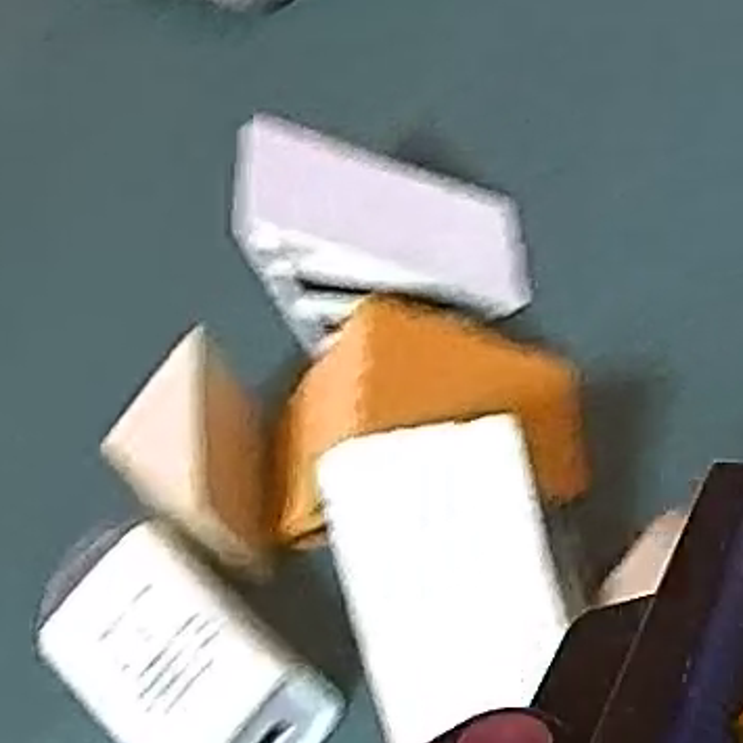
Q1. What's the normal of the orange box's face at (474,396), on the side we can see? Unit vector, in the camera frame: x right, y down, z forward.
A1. [0.39, -0.51, -0.77]

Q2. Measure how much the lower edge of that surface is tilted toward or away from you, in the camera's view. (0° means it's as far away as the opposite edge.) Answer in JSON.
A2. {"direction": "toward", "degrees": 34}

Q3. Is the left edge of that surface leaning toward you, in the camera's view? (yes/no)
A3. yes

